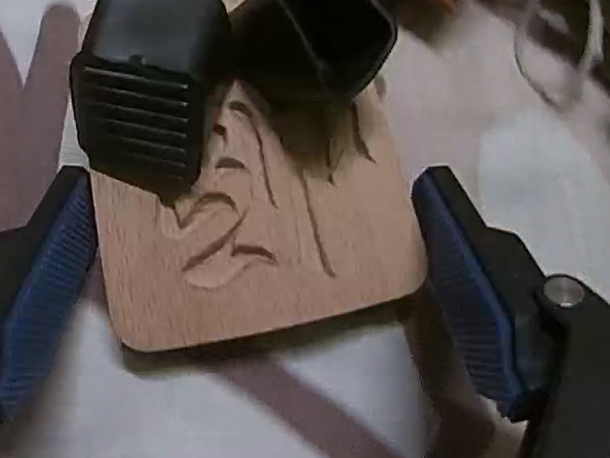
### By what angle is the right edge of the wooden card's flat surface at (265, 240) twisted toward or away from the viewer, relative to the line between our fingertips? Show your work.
Normal (right, down, forward): [0.18, -0.20, -0.96]
Line between the fingertips: [0.99, -0.01, 0.11]
Result: 4° away.

